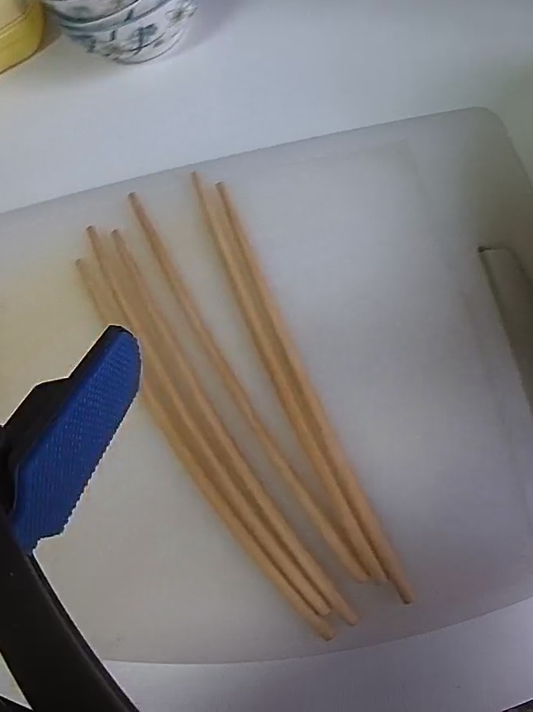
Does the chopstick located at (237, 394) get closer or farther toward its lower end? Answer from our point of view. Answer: Closer
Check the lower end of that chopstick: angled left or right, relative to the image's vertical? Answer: Right
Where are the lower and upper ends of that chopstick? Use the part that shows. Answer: (365, 580) and (132, 192)
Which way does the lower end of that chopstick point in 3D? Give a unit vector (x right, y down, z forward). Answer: [0.50, 0.83, -0.25]
